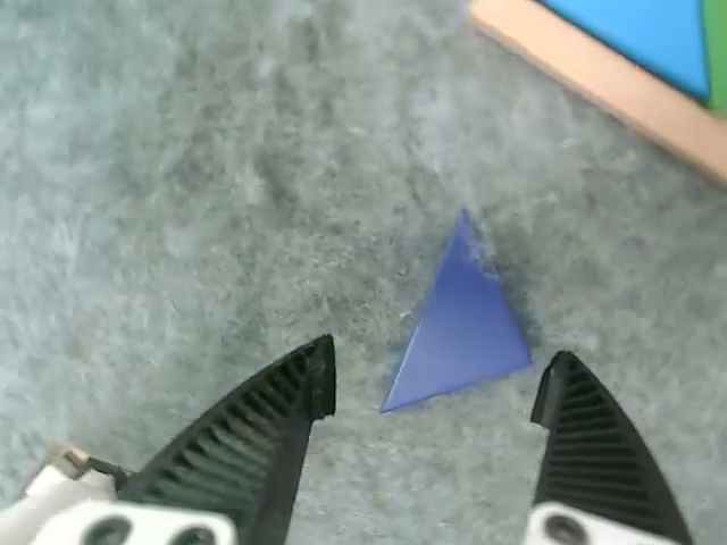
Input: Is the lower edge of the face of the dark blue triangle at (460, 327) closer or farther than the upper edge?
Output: farther
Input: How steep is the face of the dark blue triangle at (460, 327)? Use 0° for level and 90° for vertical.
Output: 2°
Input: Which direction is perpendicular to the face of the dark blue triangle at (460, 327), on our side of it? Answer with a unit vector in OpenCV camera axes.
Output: [-0.25, 0.19, -0.95]
